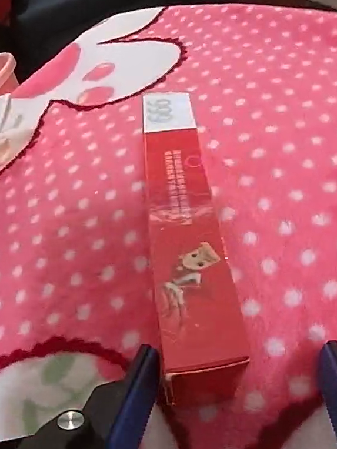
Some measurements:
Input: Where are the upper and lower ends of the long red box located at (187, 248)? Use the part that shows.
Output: (166, 93) and (214, 403)
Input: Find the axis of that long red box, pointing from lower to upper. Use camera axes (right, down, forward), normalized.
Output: (-0.09, -0.75, 0.66)
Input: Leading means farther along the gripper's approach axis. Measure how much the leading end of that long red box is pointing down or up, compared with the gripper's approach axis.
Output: 40° up.
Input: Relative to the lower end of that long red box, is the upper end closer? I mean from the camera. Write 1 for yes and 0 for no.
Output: 0
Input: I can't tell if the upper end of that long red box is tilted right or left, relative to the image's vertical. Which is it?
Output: Left.
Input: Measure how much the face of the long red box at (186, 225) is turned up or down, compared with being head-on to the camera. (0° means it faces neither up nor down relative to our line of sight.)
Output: 41° up.
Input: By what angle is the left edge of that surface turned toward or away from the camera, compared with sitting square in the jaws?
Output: 2° toward.
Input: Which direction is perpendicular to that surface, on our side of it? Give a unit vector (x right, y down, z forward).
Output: (-0.10, -0.65, -0.75)
